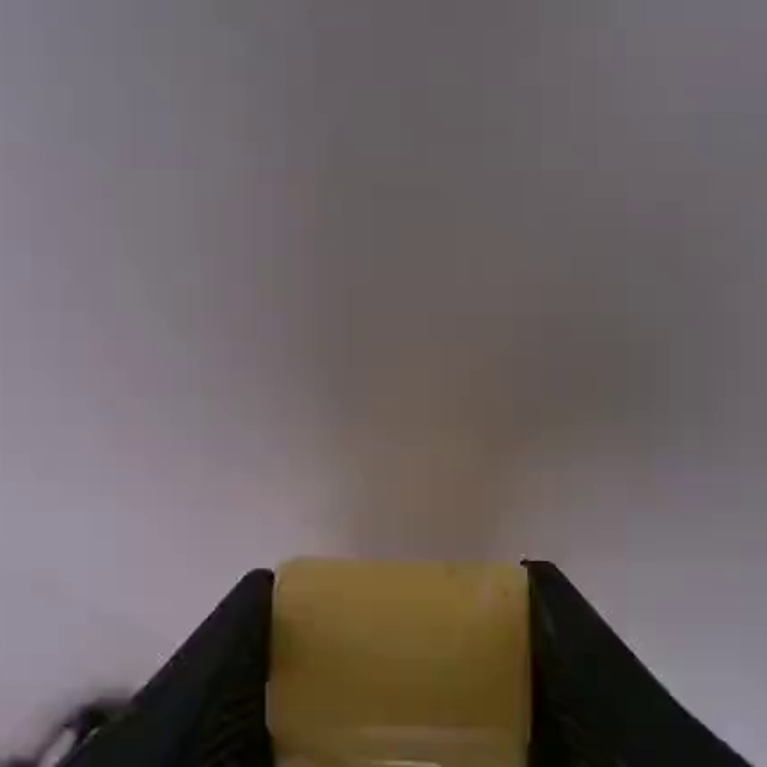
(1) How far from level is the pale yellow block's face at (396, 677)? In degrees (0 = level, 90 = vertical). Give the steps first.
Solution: Normal (right, down, forward): (-0.11, -0.18, -0.98)
Up: (-0.14, 0.55, -0.82)
Result: 44 deg
